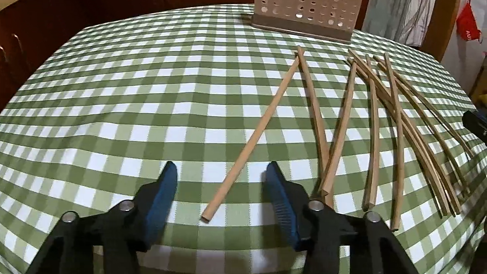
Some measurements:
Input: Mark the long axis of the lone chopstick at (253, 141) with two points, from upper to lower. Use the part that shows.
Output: (297, 58) and (203, 221)
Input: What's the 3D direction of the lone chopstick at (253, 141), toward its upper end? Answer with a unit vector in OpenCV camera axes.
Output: x=0.43, y=-0.68, z=0.60
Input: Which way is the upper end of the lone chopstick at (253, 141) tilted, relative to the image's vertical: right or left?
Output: Right.
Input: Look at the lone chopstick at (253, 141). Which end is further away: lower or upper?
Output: The upper end.
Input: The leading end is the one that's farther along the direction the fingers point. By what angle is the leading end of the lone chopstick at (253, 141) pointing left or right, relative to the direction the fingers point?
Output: 33° right.
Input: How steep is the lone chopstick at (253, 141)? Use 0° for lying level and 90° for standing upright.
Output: 0°.
